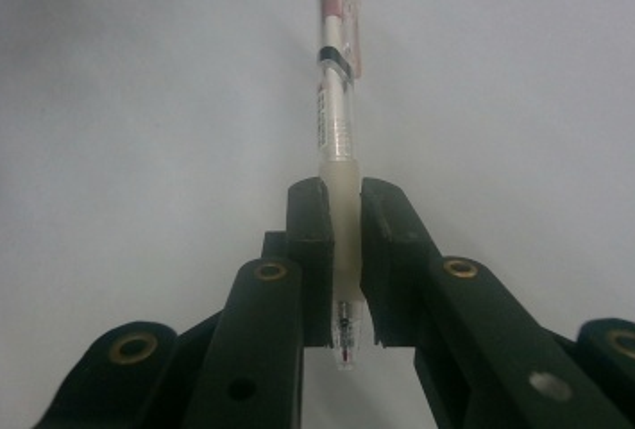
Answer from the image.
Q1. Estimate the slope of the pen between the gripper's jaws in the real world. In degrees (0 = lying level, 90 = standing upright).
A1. 8 degrees.

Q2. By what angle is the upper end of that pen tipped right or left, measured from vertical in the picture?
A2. 2 degrees left.

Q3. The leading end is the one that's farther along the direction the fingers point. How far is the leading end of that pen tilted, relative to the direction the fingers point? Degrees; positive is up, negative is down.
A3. 55

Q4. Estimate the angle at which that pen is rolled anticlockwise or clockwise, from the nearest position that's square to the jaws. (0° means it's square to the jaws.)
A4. 1 degree anticlockwise.

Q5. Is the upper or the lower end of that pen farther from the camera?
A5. The upper end.

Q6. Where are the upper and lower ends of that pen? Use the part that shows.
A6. 334,0 and 349,369

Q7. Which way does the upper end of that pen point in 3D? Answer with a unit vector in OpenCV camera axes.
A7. [-0.02, -0.96, 0.29]

